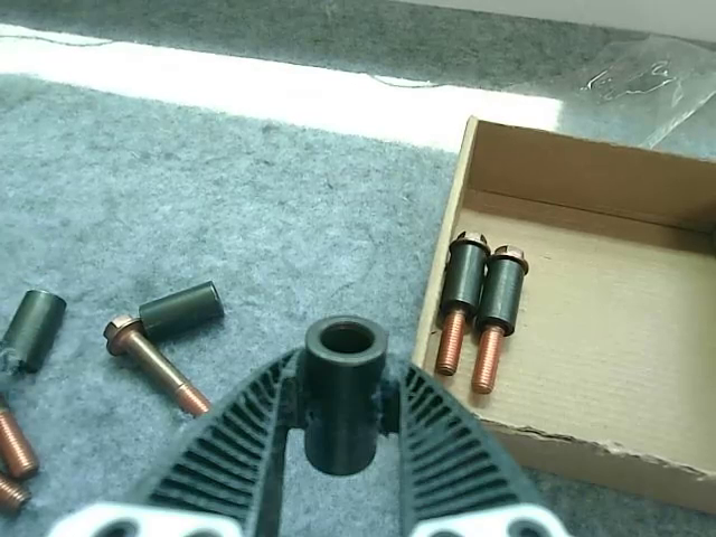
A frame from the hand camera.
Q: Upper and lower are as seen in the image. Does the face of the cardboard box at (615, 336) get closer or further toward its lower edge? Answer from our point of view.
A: closer
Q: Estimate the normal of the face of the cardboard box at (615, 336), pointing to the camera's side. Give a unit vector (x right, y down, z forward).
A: [0.00, -0.57, -0.82]
